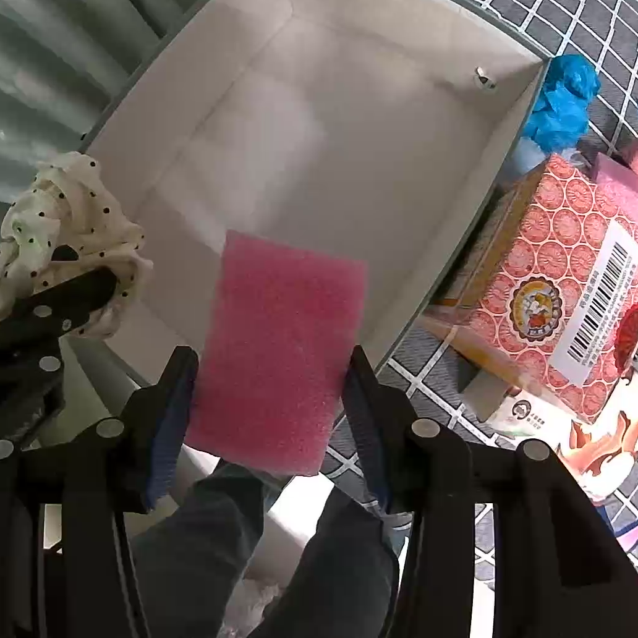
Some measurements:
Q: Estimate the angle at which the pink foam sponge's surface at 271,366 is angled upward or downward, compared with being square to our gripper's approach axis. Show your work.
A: Normal (right, down, forward): (0.06, 0.05, -1.00)
Fingers: (-0.13, -0.41, 0.90)
Result: Up by 21°.
